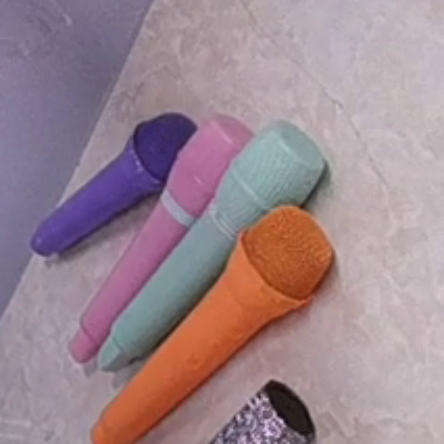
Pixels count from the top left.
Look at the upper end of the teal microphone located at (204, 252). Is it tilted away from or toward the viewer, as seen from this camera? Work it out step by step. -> Ends: upper (302, 131); lower (102, 369)
Axis, lower to upper (right, down, forward): (0.54, -0.63, -0.57)
Result: toward
